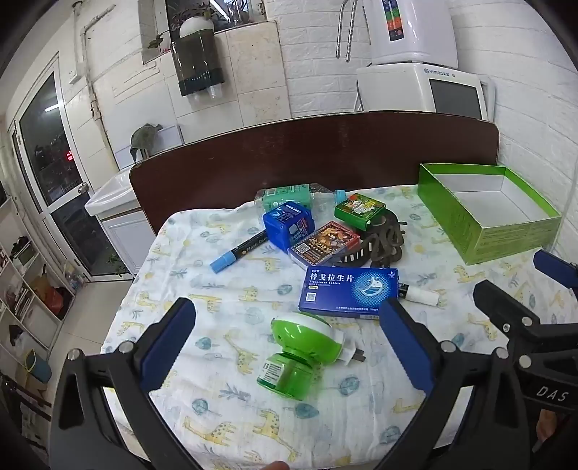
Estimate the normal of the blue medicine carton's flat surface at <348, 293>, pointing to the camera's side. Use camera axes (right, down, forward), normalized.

(-0.30, -0.62, -0.73)

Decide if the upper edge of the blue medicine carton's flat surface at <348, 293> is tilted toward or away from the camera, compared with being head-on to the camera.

away

